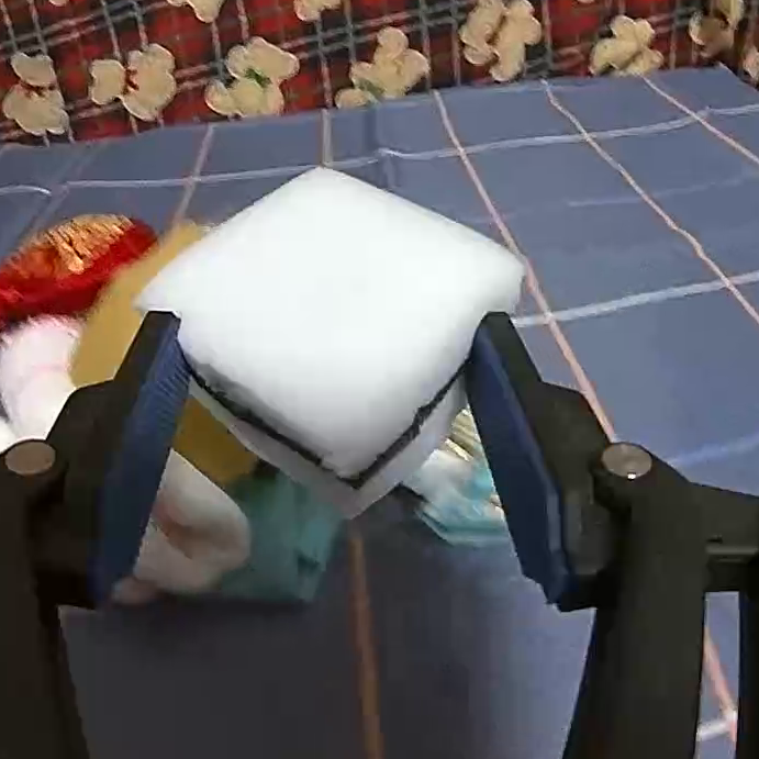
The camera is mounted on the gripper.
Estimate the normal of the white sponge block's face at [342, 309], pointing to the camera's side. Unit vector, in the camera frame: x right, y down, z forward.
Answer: x=-0.08, y=-0.55, z=-0.83
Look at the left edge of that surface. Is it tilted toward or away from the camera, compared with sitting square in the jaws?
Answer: away
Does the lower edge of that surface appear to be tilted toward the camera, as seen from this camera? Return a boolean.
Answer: true
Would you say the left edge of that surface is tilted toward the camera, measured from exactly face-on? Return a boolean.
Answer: false
